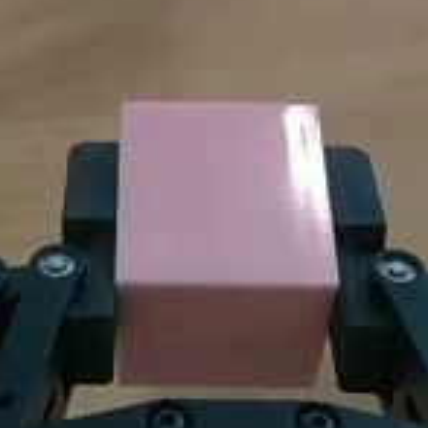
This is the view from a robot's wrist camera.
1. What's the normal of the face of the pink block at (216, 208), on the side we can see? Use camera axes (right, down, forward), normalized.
[0.06, -0.64, -0.77]
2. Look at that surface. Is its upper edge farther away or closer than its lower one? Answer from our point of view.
farther away
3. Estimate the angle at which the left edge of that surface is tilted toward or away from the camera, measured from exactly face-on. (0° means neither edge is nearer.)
5 degrees toward the camera
